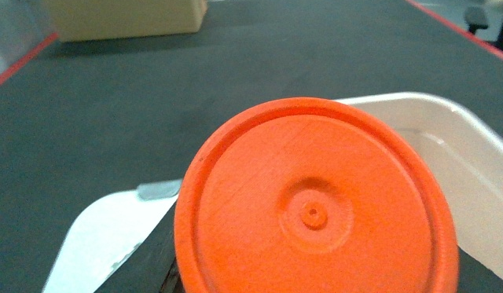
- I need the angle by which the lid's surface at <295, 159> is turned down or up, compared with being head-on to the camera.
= 1 deg up.
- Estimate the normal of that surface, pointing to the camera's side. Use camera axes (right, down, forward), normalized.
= [-0.03, -0.06, -1.00]
